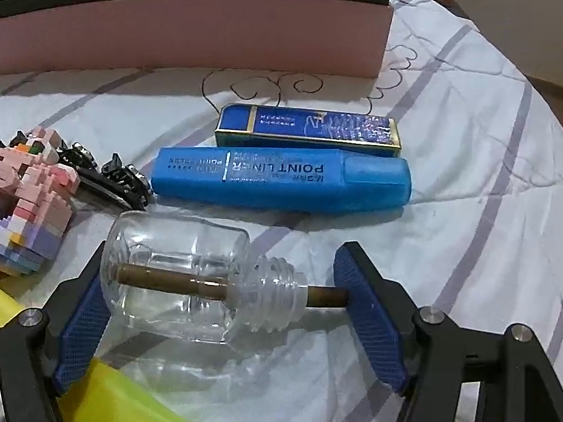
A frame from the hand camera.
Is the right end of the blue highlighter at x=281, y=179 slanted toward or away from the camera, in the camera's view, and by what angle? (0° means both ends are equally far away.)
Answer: toward the camera by 2 degrees
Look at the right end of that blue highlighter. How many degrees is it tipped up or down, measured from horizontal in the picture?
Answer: down by 3 degrees
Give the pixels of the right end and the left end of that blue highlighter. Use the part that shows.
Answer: x=411, y=185 and x=151, y=172
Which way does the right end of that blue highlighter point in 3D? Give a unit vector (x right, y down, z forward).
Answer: (1.00, 0.06, -0.02)
